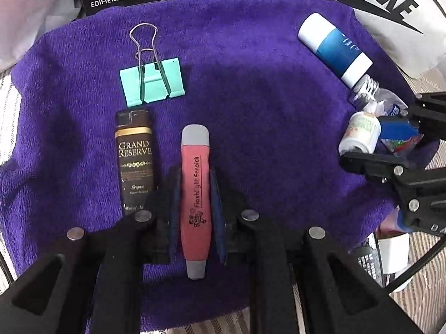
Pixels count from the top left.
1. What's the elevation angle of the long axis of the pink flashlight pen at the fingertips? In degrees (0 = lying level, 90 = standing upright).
2°
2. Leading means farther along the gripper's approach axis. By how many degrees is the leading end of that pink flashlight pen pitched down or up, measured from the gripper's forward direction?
up by 48°
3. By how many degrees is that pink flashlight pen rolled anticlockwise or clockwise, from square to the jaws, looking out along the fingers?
anticlockwise by 1°
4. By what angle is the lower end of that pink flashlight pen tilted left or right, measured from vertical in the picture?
right by 1°
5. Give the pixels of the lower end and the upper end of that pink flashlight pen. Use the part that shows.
(196, 279) and (194, 124)
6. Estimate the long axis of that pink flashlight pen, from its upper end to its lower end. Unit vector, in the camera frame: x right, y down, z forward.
[0.06, 0.97, -0.23]
